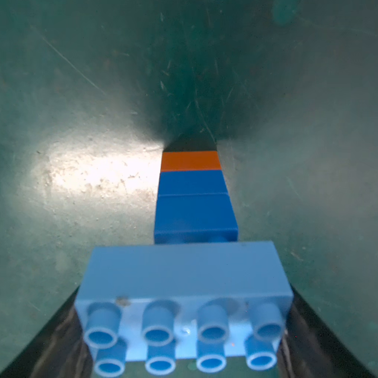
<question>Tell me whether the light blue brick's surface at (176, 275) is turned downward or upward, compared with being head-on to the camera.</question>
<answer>up</answer>
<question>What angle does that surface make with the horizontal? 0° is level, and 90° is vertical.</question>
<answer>83 degrees</answer>
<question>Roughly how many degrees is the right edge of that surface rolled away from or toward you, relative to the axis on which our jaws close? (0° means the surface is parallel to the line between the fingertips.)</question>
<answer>0 degrees</answer>
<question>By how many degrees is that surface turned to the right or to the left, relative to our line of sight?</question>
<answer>1 degree right</answer>
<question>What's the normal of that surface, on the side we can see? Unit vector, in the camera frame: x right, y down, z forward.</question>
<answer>[0.05, -0.78, -0.63]</answer>
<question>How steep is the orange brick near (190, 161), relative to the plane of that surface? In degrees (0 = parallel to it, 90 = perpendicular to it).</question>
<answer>2 degrees</answer>
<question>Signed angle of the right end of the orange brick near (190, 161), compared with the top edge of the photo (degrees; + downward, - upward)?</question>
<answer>-2</answer>
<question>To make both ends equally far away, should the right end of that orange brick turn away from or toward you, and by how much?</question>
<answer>turn it 5 degrees toward me</answer>
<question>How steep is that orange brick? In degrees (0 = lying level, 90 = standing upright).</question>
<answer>1 degree</answer>
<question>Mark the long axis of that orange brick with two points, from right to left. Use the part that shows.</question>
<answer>(221, 160) and (160, 162)</answer>
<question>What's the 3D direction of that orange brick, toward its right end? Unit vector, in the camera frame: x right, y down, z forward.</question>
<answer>[1.00, -0.03, 0.07]</answer>
